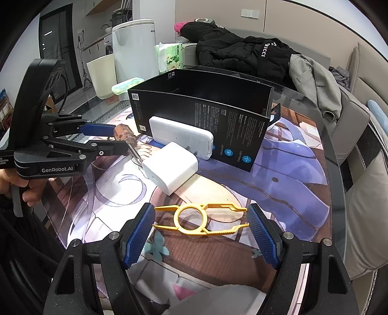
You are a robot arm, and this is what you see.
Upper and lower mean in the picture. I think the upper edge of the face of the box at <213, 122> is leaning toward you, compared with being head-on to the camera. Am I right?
yes

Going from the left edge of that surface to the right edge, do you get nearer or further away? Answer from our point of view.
nearer

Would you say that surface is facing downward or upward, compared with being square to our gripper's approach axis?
down

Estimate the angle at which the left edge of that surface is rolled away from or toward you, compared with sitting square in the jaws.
away by 26 degrees

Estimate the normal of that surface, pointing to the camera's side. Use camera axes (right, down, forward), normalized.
(-0.46, 0.64, -0.62)

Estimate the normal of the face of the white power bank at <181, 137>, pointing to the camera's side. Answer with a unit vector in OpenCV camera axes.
(-0.47, 0.62, -0.63)

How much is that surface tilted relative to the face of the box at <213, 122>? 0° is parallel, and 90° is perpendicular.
1 degree

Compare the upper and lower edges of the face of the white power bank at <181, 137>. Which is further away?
lower

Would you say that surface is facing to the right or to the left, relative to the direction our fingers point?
left

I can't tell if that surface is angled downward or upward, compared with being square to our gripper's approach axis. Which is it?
down

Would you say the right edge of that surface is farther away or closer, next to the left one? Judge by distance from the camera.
closer

